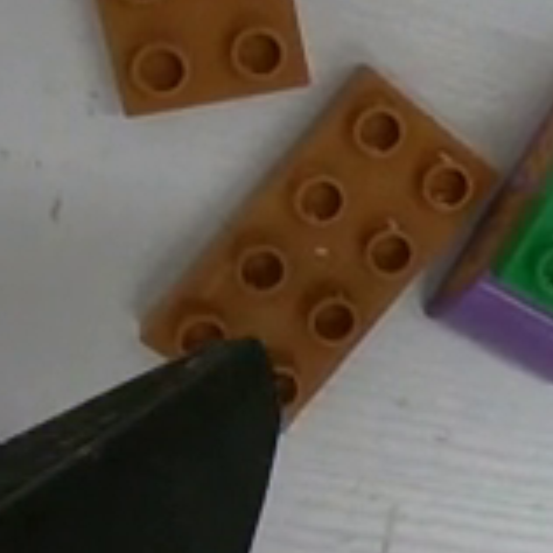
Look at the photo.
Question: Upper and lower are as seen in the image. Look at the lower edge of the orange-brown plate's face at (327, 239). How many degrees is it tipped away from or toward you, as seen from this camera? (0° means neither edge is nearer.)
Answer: away by 12 deg

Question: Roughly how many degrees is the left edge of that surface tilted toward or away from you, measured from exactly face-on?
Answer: toward by 5 deg

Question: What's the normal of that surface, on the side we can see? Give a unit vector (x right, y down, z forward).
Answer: [0.06, 0.24, -0.97]

